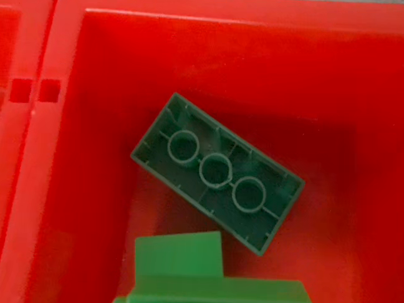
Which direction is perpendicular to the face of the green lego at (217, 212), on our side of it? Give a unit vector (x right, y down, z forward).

x=-0.10, y=-0.21, z=-0.97

